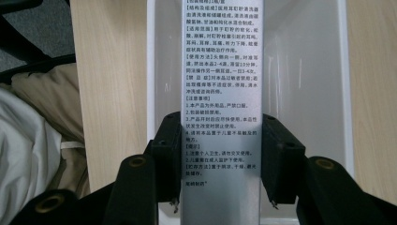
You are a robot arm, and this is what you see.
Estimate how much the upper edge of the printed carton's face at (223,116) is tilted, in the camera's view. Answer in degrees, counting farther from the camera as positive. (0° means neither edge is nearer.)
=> -2
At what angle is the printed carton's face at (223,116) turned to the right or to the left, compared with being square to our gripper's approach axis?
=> right by 1°
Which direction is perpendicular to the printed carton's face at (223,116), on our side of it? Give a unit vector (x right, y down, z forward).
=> x=0.03, y=0.01, z=-1.00
